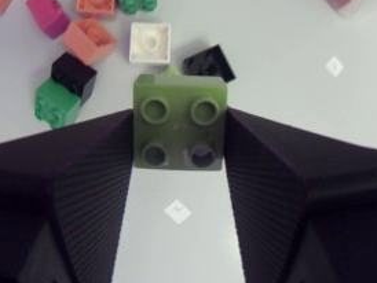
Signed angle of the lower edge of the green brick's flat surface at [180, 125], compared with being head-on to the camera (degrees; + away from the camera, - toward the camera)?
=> 17
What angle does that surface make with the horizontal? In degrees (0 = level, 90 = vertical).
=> 18 degrees
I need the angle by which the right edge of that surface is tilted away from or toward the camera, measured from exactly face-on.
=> 3 degrees toward
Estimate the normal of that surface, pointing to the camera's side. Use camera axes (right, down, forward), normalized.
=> [-0.03, 0.34, -0.94]
